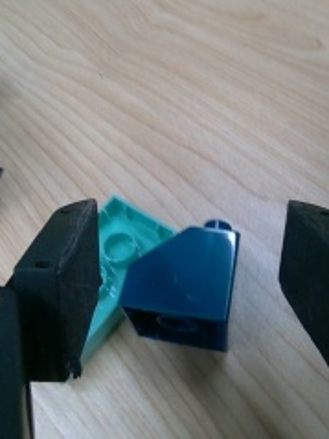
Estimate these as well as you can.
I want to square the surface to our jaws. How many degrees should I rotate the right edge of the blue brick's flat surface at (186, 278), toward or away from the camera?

Turn it away from the camera by 7°.

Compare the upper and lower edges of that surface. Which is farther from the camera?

The upper edge.

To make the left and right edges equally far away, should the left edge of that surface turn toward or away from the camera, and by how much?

Turn it toward the camera by 4°.

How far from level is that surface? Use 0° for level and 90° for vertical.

2°.

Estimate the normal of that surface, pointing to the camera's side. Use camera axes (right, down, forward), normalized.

x=-0.11, y=-0.56, z=-0.82

